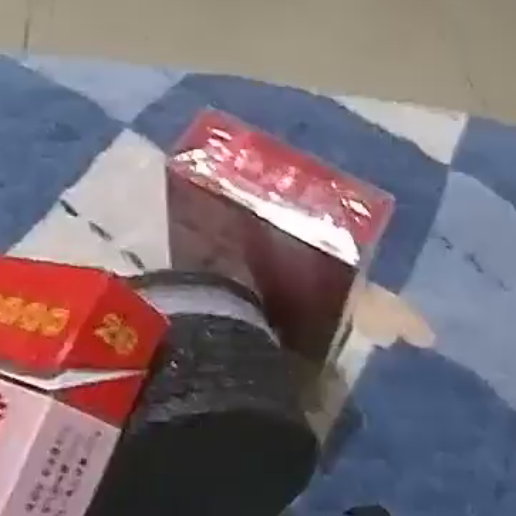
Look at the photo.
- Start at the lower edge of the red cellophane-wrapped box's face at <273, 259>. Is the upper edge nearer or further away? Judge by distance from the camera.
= nearer
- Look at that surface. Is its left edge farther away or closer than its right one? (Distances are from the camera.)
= farther away
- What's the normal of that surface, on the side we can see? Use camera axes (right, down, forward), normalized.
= x=-0.48, y=0.69, z=-0.54
